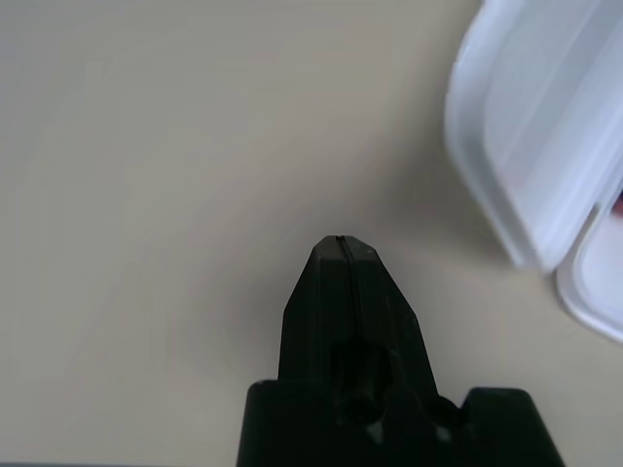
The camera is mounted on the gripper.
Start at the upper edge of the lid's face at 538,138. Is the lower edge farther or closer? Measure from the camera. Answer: farther
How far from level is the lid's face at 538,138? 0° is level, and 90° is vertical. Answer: 60 degrees
